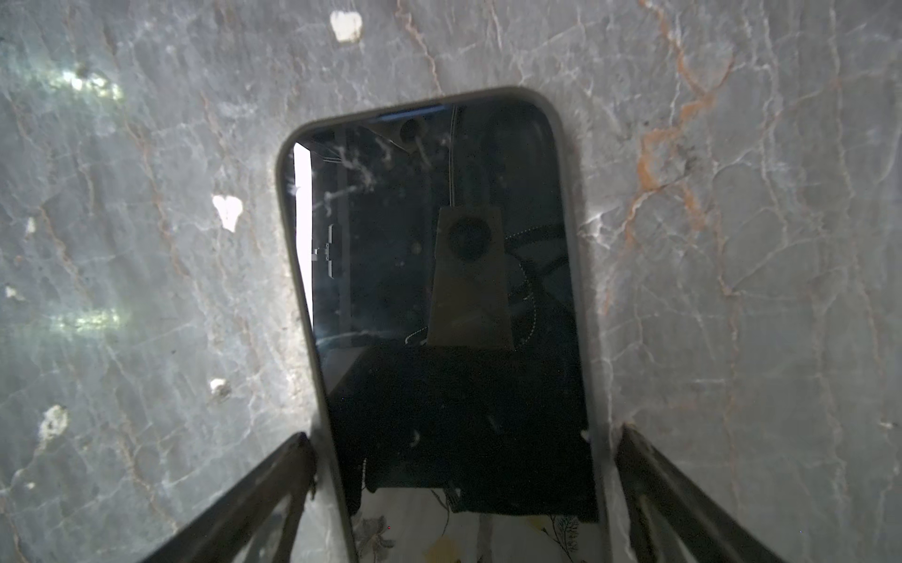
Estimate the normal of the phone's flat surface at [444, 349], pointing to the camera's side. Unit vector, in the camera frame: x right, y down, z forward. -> (-0.05, 0.12, -0.99)
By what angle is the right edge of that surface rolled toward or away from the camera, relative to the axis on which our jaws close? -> 1° toward
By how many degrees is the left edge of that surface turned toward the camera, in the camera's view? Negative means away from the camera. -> -4
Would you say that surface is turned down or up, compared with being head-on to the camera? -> down
